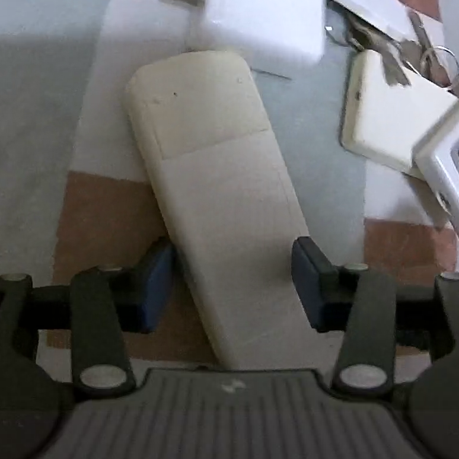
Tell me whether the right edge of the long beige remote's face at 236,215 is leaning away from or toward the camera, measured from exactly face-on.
Away from the camera.
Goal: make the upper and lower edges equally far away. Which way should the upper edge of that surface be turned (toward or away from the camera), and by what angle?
Turn it toward the camera by 5°.
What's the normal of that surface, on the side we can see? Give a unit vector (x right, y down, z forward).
(0.28, -0.05, -0.96)
